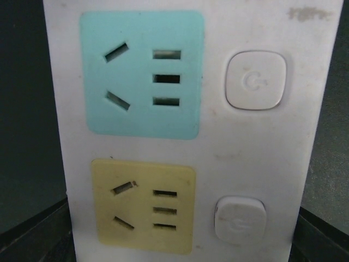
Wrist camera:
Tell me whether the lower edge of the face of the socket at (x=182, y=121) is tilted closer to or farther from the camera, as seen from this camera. Farther.
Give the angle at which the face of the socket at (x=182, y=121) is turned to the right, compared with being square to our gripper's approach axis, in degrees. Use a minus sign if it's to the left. -7
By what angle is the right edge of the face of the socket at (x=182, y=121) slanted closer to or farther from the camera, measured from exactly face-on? 6° closer.
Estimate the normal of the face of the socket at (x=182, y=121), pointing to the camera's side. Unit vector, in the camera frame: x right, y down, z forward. x=-0.13, y=0.24, z=-0.96
